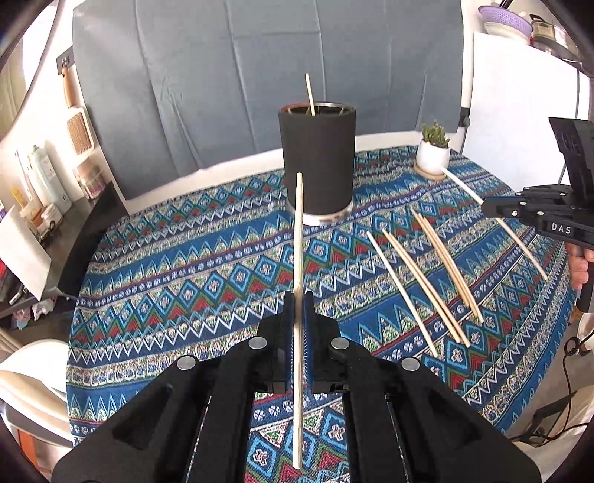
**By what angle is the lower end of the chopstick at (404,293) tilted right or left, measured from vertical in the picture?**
29° right.

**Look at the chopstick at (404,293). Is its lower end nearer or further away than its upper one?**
Nearer.

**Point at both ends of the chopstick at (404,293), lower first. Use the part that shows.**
(436,357) and (366,231)

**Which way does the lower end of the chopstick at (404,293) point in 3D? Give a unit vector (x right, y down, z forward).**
(0.22, 0.68, -0.70)

